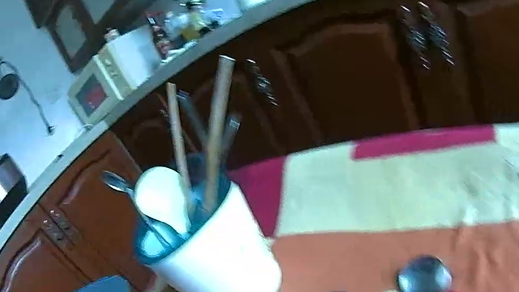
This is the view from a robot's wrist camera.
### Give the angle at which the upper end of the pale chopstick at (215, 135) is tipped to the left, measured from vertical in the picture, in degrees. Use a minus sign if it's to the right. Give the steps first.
Ends: upper (227, 55); lower (209, 216)
Result: -6

